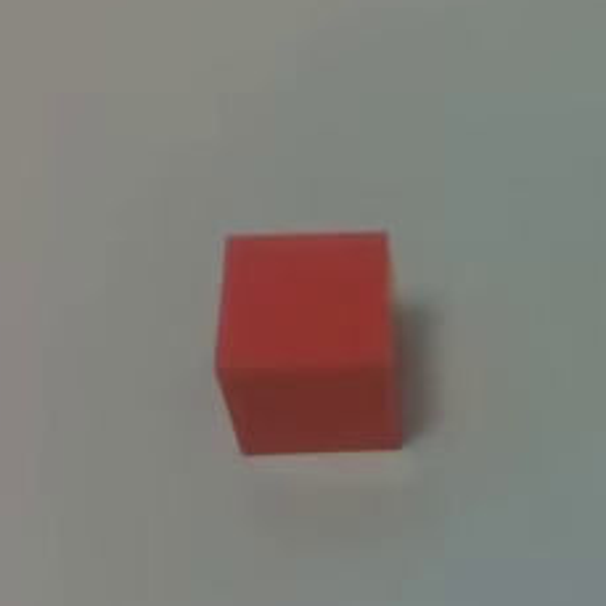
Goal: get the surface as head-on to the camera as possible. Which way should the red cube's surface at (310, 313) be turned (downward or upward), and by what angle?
Turn it 40 deg downward

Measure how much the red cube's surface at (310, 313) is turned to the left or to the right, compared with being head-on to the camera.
11 deg to the left

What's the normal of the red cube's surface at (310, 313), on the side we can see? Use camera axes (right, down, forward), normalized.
x=-0.15, y=-0.65, z=-0.75

